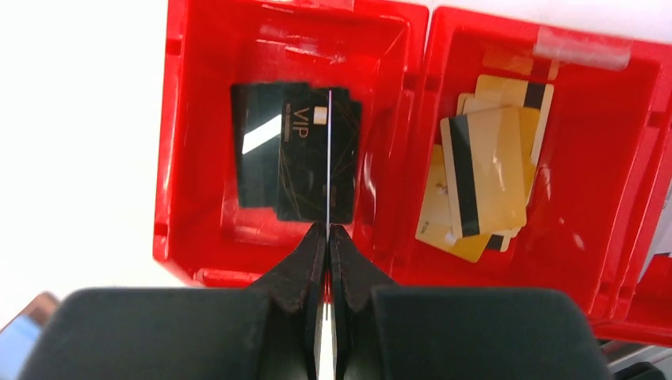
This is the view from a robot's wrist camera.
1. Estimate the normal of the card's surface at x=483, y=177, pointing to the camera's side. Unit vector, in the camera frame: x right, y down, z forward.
(0.05, 0.16, -0.99)
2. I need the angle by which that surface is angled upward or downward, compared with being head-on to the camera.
Downward by 8 degrees
